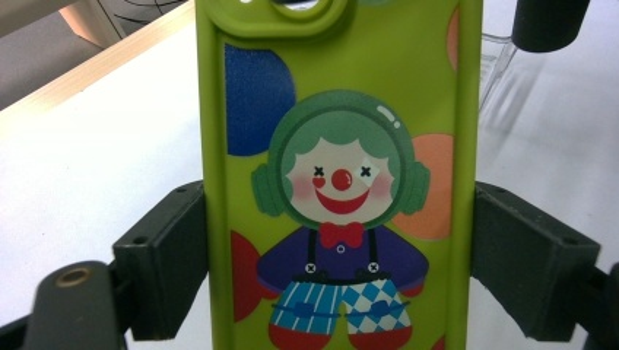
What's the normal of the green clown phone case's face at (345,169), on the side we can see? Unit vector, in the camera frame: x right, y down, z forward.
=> x=-0.01, y=0.14, z=-0.99
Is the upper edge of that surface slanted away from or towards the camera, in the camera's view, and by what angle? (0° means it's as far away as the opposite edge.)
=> Towards by 7°.
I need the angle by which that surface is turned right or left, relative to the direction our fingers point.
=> 0°.
